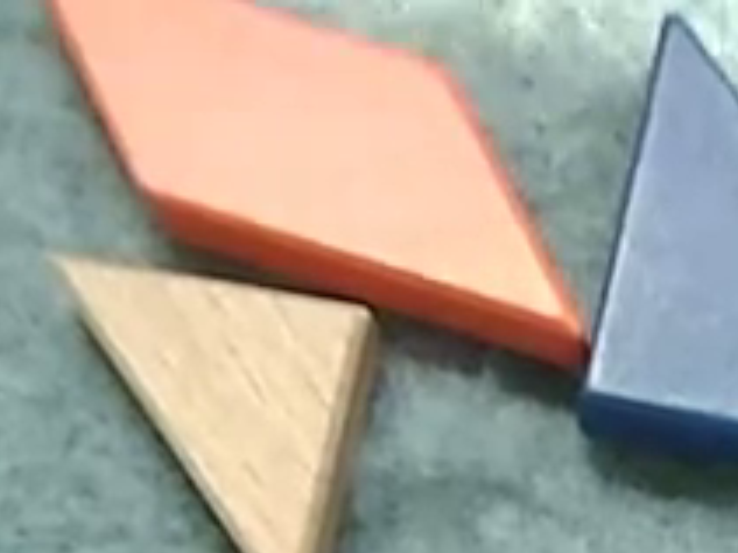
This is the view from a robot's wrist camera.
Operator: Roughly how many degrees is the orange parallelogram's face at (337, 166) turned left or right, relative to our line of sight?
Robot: Left by 10 degrees
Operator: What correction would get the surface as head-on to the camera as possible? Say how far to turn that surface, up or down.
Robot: Turn it down by 36 degrees
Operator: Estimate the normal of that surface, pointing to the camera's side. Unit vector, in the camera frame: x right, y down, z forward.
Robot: x=-0.13, y=-0.53, z=-0.84
